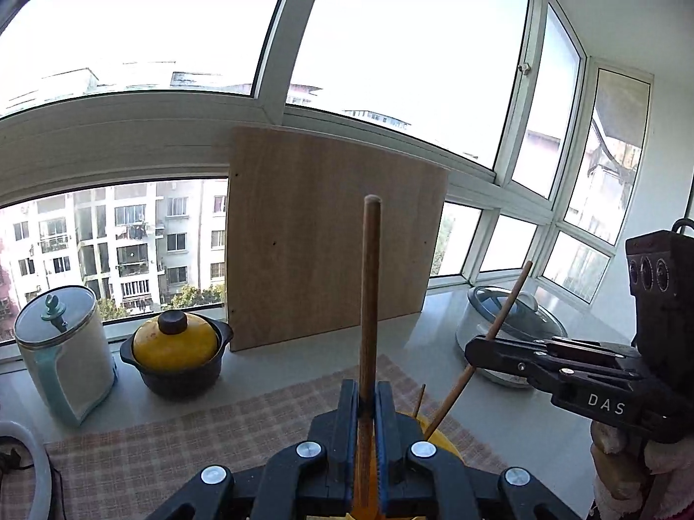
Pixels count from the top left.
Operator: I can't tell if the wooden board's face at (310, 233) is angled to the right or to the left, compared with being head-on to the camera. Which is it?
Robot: To the right
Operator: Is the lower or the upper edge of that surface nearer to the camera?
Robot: The upper edge
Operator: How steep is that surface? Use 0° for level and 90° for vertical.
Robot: 83°
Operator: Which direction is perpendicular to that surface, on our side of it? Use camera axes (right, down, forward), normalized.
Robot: (0.57, 0.27, -0.77)
